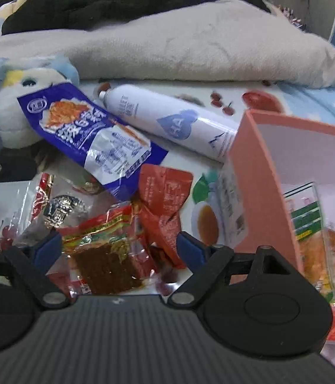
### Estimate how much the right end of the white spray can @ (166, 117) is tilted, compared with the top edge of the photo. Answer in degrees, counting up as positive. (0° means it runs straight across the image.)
-21

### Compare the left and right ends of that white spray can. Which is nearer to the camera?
Right

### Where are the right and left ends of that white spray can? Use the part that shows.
(231, 145) and (98, 93)

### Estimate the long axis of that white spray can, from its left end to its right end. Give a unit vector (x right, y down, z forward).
[0.89, 0.44, -0.12]

